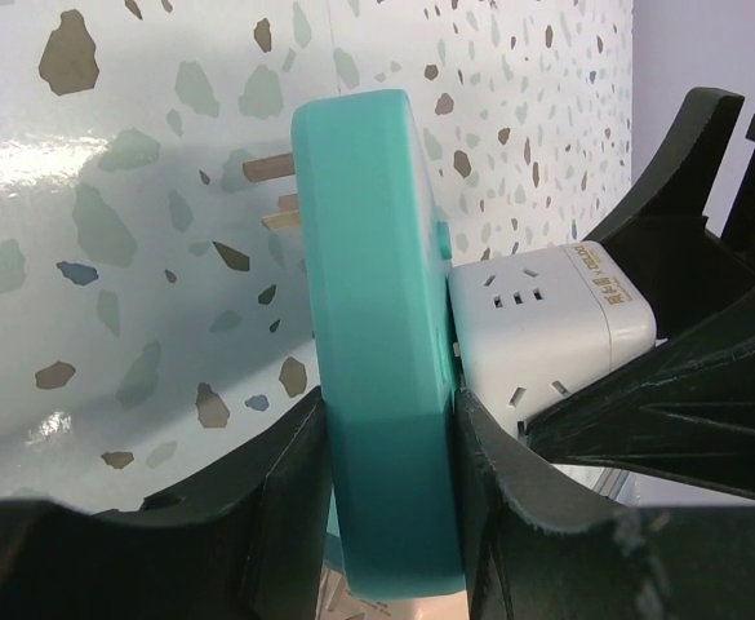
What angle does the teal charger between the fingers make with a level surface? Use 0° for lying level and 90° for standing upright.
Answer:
9°
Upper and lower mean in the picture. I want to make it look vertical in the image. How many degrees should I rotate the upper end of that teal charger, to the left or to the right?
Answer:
turn it to the right by 5°
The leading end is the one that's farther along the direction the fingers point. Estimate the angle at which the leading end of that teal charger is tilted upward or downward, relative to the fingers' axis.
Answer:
upward by 42°
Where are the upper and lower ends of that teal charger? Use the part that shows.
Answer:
(363, 92) and (404, 600)
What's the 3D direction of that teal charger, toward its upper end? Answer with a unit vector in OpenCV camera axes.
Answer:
[-0.08, -1.00, 0.01]
